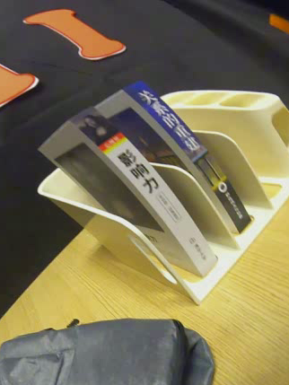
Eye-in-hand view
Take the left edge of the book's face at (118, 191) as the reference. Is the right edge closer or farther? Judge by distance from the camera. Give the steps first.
Normal (right, down, forward): x=-0.69, y=0.61, z=-0.39
Result: Closer.
